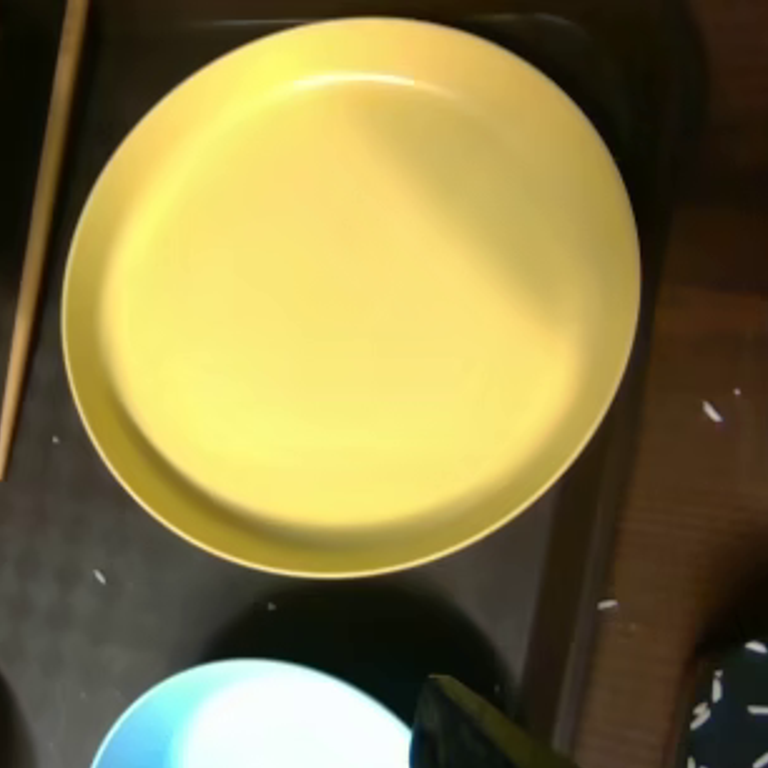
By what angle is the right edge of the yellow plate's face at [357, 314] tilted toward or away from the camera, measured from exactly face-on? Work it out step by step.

Normal (right, down, forward): [-0.09, -0.12, -0.99]
Result: Toward by 7°.

